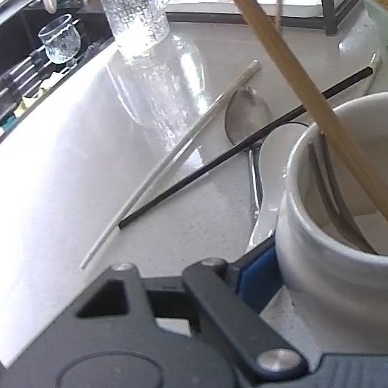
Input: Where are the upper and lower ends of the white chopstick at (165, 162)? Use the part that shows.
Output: (260, 64) and (80, 269)
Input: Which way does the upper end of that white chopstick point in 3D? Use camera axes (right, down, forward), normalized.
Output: [0.60, -0.72, 0.35]
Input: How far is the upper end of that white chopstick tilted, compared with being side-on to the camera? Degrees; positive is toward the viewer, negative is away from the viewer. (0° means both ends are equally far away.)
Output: -23
